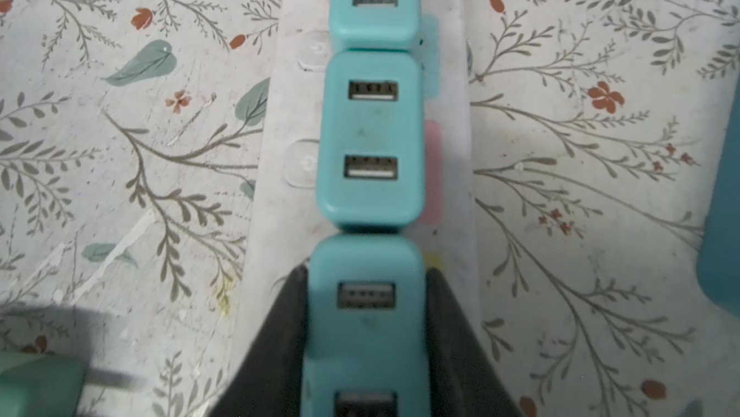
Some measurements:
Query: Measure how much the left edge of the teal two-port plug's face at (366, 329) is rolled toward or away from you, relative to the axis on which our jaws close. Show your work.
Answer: Normal (right, down, forward): [-0.01, 0.09, -1.00]
Line between the fingertips: [1.00, -0.01, 0.01]
Result: Away from me by 1°.
